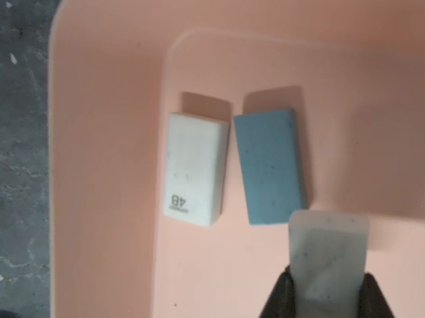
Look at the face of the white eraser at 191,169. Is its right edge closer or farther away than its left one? closer
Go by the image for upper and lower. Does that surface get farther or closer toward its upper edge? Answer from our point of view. closer
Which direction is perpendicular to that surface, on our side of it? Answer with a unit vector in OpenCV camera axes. (-0.46, 0.24, -0.85)
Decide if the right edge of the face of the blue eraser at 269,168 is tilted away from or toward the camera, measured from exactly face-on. toward
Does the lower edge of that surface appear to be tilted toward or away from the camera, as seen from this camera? away
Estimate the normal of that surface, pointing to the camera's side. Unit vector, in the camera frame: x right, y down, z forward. (-0.51, 0.22, -0.83)
